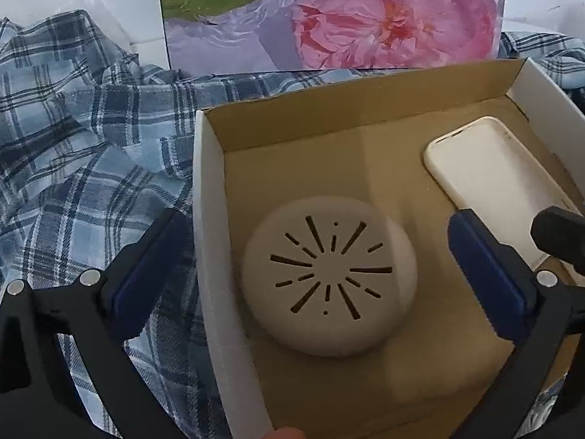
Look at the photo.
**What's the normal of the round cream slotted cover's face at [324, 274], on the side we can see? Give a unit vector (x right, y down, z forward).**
x=-0.05, y=-0.43, z=-0.90

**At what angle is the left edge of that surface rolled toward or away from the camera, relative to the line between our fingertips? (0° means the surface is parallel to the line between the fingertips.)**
0 degrees.

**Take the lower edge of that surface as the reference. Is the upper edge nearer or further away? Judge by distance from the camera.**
Further away.

